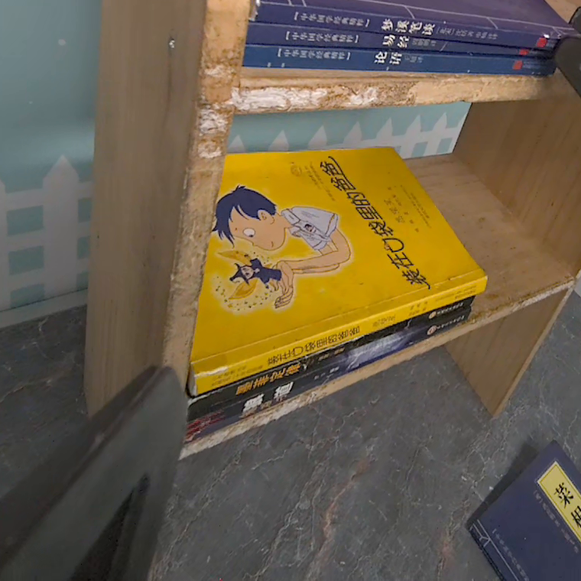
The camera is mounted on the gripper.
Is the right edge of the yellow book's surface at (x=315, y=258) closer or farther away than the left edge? farther away
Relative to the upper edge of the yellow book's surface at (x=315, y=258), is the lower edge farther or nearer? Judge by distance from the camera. nearer
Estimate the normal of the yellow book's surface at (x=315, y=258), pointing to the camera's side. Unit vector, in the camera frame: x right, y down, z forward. [0.24, -0.59, -0.77]
